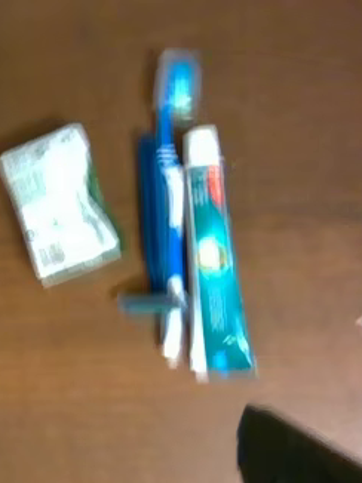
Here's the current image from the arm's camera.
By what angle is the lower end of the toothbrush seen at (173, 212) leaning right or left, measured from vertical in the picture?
1 degree right
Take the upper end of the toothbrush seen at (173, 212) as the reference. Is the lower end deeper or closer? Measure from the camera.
closer
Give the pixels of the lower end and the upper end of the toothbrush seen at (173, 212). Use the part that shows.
(176, 366) and (170, 49)
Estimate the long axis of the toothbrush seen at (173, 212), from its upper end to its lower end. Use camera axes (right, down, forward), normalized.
[0.03, 1.00, -0.09]
